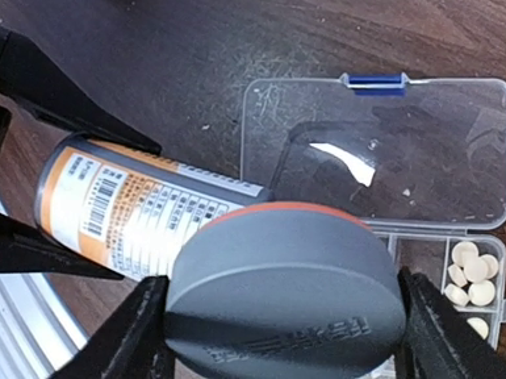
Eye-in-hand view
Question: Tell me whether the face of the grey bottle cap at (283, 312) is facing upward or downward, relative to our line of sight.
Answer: Down.

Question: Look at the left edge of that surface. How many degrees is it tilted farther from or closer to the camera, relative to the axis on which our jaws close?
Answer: Closer by 1°.

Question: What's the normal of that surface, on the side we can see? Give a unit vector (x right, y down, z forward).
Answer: (-0.03, 0.53, -0.85)

